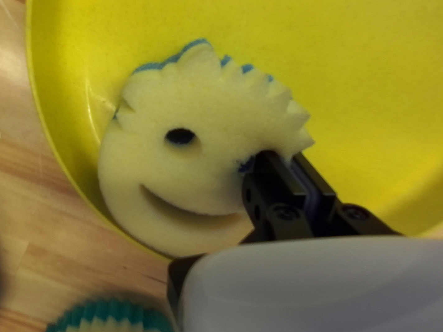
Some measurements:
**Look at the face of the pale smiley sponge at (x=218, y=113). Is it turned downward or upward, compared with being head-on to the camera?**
Down

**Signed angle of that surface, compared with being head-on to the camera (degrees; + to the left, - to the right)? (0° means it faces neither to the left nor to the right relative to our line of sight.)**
-2

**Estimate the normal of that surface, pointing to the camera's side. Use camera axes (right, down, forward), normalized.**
x=0.03, y=0.52, z=-0.85

